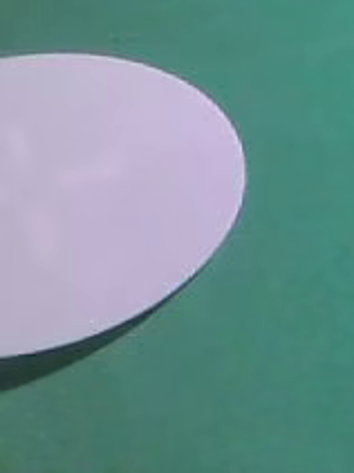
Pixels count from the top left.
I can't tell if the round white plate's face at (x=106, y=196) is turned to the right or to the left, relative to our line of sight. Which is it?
Left.
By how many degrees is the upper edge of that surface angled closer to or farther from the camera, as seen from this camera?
Farther by 41°.
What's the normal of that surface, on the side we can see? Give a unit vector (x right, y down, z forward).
x=-0.18, y=-0.62, z=-0.76
